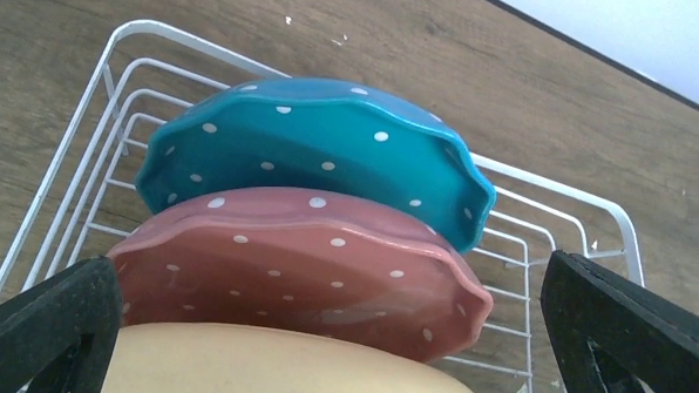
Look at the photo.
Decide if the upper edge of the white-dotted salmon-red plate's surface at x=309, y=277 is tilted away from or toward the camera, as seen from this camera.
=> Toward.
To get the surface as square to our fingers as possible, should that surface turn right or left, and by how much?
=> Turn it 2 degrees right.
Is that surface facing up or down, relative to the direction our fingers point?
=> Down.
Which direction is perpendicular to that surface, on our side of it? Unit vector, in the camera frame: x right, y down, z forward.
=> (-0.01, 0.82, -0.57)
